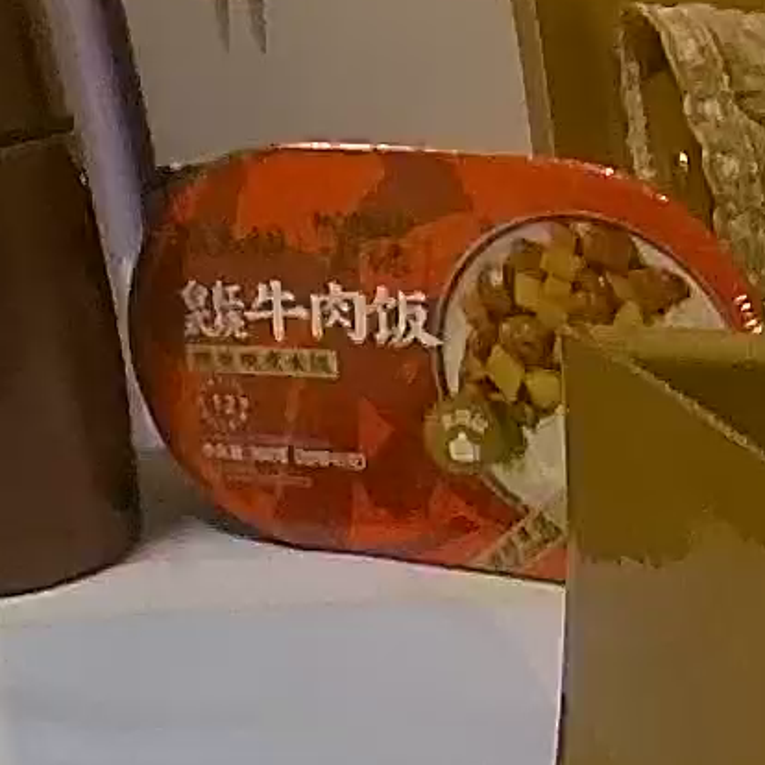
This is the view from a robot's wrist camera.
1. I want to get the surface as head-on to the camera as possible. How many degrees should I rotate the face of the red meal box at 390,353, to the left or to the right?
Turn it 8° to the right.
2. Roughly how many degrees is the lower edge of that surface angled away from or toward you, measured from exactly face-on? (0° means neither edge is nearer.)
1° toward me.
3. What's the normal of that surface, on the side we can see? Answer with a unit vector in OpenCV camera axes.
[-0.14, 0.00, -0.99]
